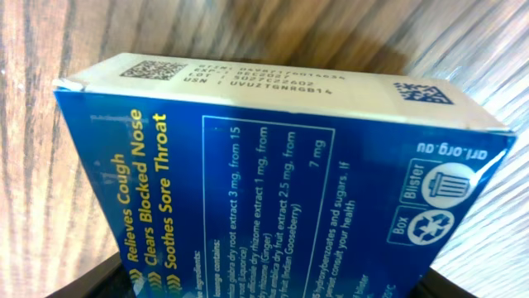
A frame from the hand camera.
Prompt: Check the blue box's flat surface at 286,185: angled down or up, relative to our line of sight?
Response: down

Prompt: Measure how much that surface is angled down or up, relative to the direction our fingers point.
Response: 2° down

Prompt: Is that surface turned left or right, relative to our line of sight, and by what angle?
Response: 0°

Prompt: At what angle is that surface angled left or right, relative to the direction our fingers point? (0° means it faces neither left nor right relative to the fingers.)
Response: 4° left

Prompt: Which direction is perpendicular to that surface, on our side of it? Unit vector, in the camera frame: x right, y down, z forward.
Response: x=-0.08, y=0.44, z=-0.89

